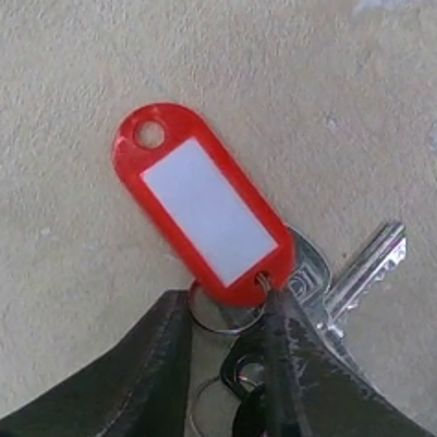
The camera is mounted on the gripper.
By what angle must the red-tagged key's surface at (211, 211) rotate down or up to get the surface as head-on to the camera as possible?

turn it 9° down

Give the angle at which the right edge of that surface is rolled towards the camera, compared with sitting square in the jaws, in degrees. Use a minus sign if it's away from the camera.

-6

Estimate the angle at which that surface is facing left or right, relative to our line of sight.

2° right

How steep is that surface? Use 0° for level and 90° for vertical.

7°

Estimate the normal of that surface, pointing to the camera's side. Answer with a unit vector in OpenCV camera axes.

x=0.05, y=-0.15, z=-0.99

